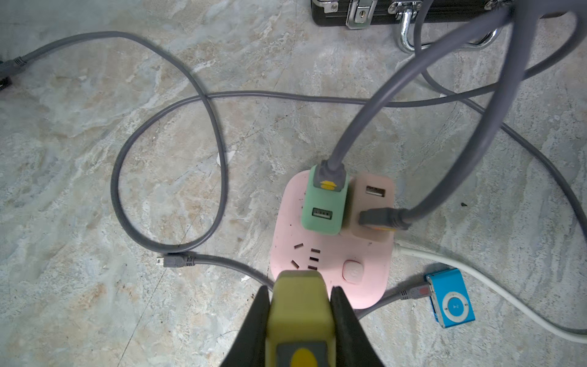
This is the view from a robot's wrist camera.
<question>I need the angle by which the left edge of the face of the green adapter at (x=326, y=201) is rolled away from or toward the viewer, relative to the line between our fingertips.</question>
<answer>0 degrees</answer>
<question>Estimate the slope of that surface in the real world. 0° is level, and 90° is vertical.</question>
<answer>7 degrees</answer>
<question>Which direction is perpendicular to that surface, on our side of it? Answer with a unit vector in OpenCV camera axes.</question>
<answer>[-0.02, -0.10, -1.00]</answer>
